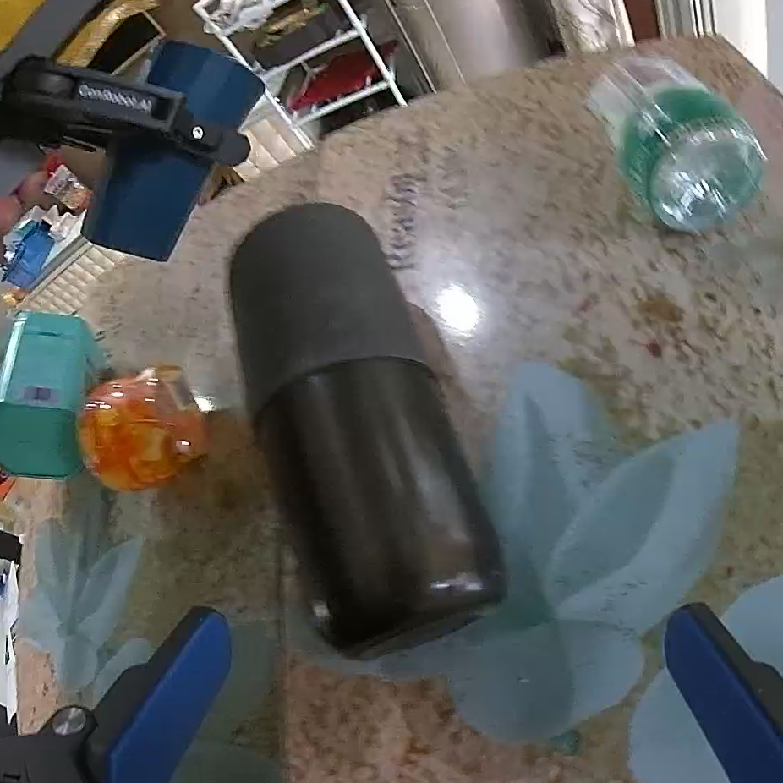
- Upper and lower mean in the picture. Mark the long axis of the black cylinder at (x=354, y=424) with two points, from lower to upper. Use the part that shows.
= (x=424, y=640) and (x=295, y=206)
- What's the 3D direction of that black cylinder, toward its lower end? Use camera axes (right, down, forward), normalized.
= (0.28, 0.83, -0.49)
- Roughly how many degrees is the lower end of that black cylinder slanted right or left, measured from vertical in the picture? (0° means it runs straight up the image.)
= Right by 17°
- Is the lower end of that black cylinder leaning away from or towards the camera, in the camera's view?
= Towards the camera
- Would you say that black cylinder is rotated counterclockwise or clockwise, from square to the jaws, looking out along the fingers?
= Counterclockwise
